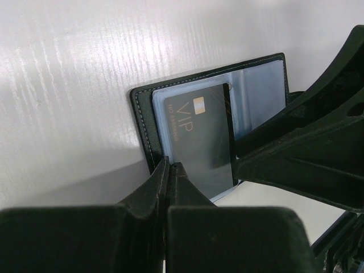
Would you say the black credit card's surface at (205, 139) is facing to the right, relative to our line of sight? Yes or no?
yes
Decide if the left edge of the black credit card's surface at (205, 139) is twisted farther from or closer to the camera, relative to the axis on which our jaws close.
closer
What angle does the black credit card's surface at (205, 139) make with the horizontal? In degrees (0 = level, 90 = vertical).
4°
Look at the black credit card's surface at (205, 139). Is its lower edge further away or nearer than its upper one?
further away
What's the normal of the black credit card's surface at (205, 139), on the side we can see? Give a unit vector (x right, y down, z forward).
[0.50, 0.16, -0.85]
